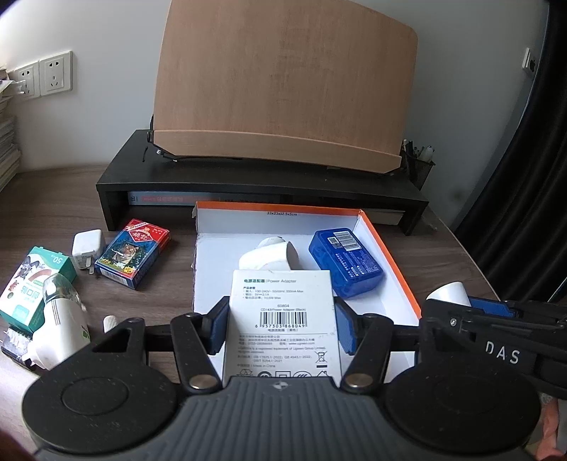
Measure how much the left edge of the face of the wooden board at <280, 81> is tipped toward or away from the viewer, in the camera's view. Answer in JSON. {"direction": "toward", "degrees": 13}
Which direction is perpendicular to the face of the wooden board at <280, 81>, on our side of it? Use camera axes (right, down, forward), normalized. [0.23, 0.43, -0.87]
